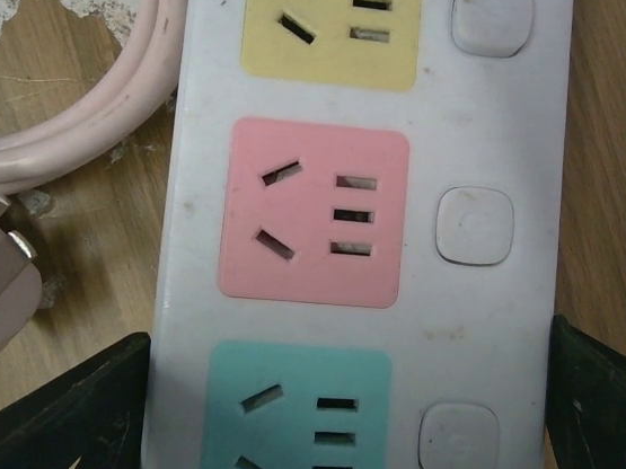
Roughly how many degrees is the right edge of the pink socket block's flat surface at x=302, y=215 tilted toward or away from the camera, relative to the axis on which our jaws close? Away by 5°.
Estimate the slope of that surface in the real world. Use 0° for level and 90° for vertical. 2°.
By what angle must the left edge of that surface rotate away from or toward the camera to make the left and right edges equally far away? Turn it toward the camera by 1°.
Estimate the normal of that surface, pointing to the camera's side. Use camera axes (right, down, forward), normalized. [0.00, 0.01, -1.00]
